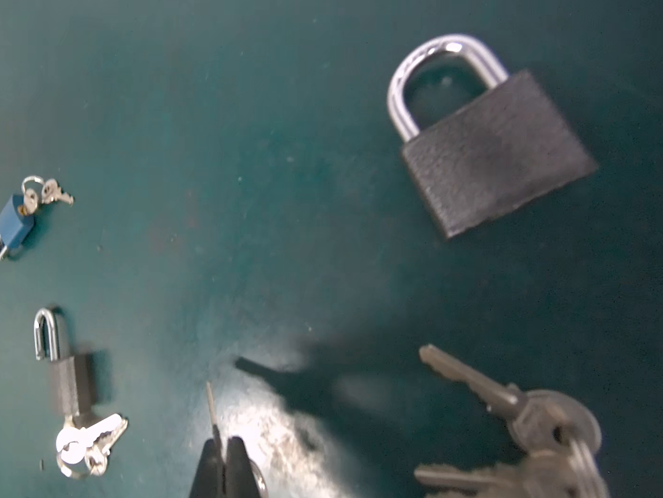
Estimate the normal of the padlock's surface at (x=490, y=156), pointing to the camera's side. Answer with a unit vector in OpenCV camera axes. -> (-0.23, -0.09, -0.97)
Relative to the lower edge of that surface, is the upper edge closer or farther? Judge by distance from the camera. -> farther
